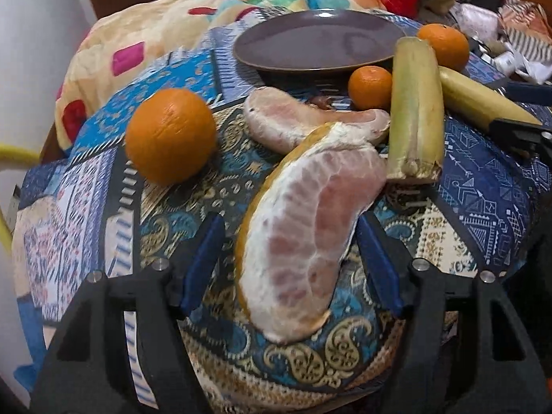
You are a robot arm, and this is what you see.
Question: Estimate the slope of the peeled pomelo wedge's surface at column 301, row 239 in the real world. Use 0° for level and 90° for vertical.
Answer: 34°

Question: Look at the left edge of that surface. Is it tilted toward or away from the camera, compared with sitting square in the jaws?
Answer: toward

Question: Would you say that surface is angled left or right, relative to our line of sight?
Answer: right

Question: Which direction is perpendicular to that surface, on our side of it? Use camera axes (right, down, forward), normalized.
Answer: (0.26, -0.16, -0.95)

